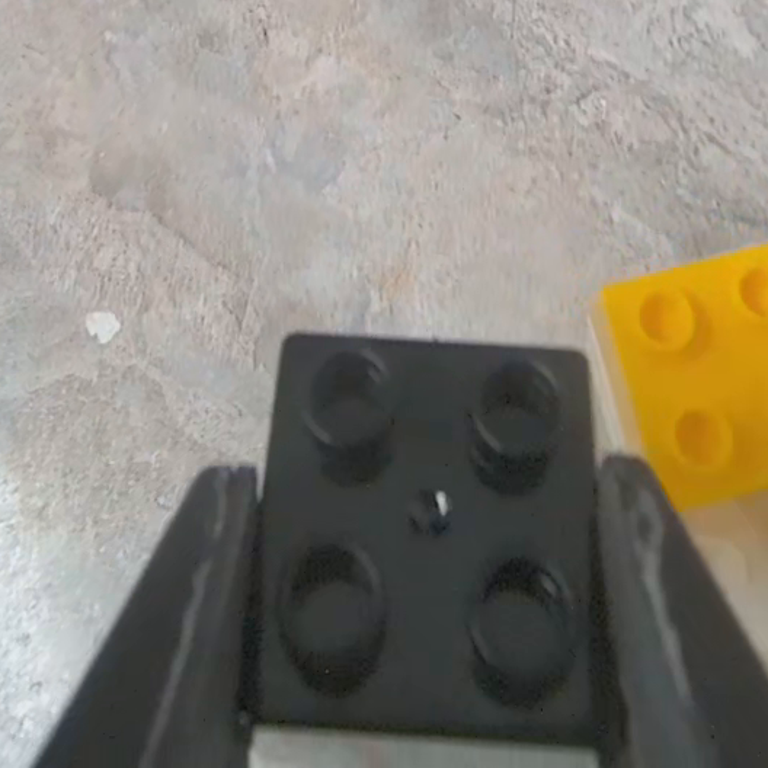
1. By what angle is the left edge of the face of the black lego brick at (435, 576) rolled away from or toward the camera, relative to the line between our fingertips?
0 deg
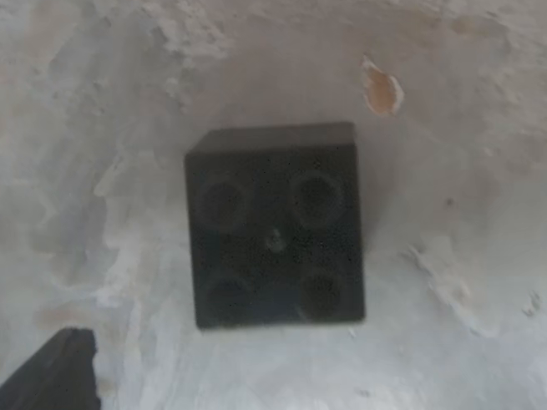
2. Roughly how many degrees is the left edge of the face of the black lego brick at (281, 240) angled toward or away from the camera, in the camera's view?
away from the camera by 5 deg
